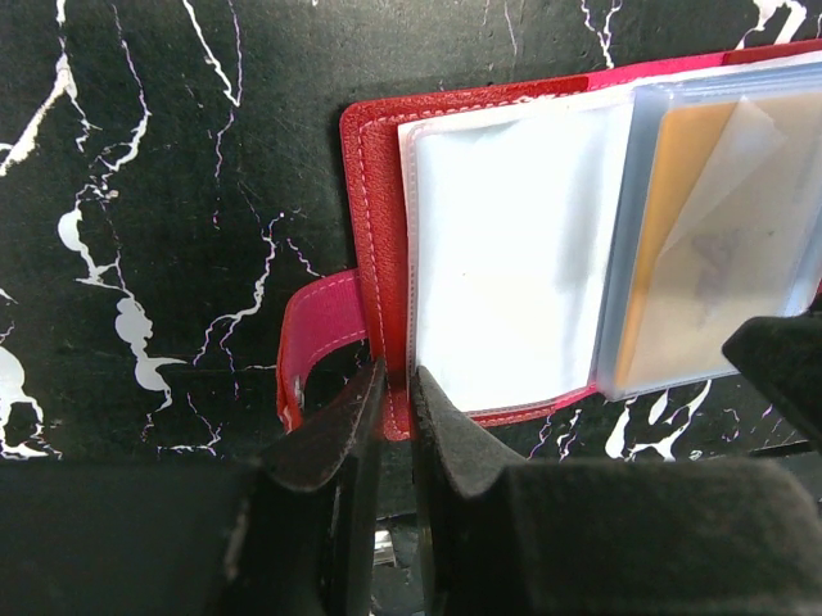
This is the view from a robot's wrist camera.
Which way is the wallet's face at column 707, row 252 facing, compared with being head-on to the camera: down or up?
Down
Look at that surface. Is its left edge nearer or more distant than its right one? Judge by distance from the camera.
Nearer
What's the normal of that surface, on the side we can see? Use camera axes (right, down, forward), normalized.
(0.17, 0.51, -0.84)
